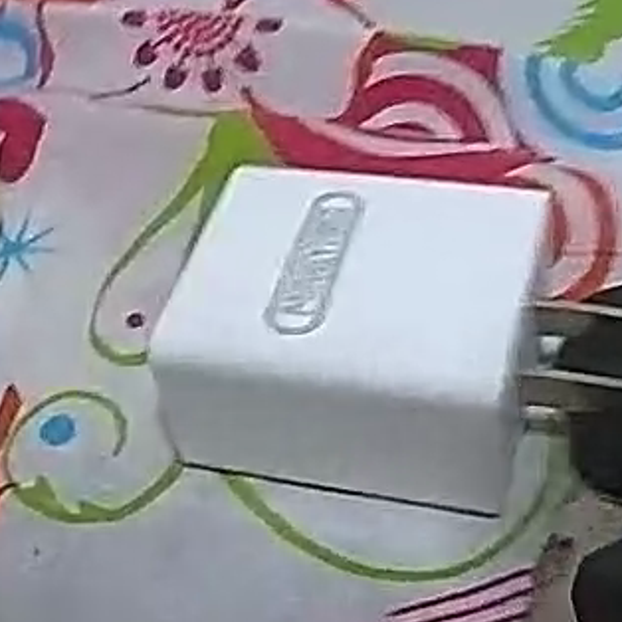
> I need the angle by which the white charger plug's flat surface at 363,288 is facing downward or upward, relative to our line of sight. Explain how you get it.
Normal (right, down, forward): [-0.11, -0.69, -0.71]
Result: upward by 45°
